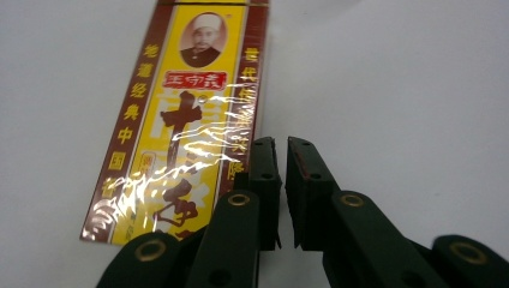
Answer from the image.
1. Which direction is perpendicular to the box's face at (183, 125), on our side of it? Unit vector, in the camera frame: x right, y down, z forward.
(-0.09, -0.34, -0.94)
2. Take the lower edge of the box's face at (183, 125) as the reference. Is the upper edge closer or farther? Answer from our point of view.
farther
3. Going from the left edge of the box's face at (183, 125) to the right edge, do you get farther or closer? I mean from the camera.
closer
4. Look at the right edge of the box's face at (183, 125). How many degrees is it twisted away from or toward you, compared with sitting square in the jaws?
5° toward
